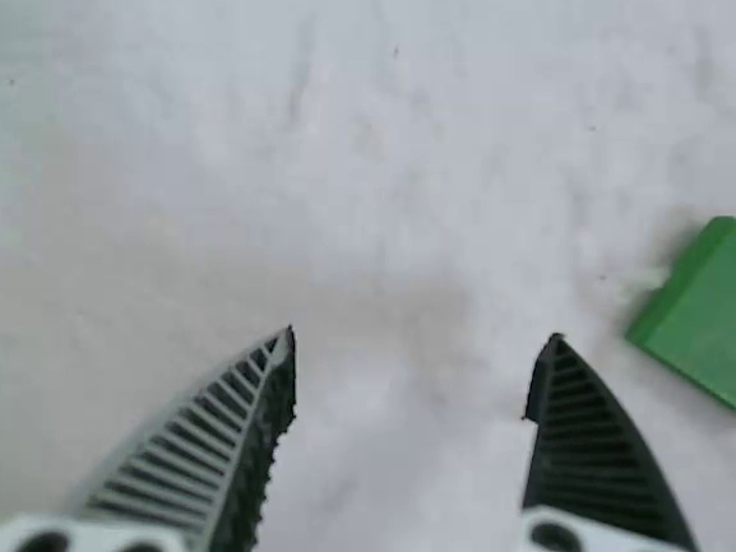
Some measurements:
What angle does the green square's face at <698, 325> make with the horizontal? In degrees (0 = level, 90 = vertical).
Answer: 1°
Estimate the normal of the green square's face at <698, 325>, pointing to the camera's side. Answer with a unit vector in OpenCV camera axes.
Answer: (-0.04, 0.06, -1.00)
